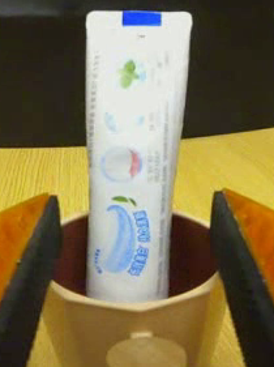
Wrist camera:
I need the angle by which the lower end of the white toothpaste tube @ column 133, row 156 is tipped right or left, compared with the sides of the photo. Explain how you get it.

Ends: lower column 124, row 301; upper column 143, row 10
Result: 4 deg left

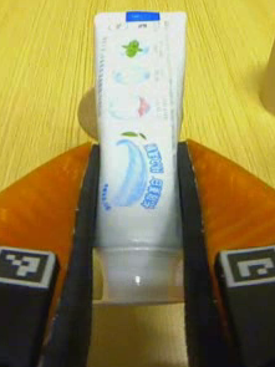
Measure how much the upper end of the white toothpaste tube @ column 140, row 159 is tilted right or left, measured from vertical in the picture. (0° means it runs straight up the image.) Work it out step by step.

Ends: upper column 142, row 11; lower column 138, row 303
Result: 1 deg right

